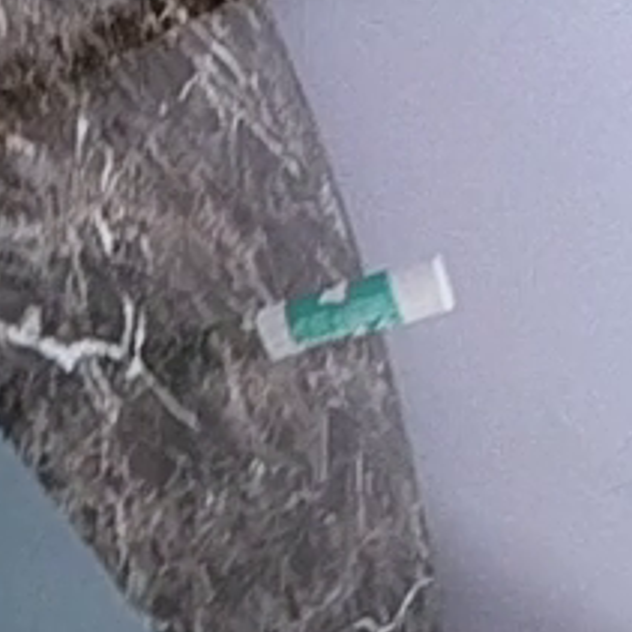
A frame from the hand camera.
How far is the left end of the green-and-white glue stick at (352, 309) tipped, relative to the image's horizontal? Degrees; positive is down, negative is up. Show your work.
Ends: left (255, 335); right (449, 284)
Result: 15

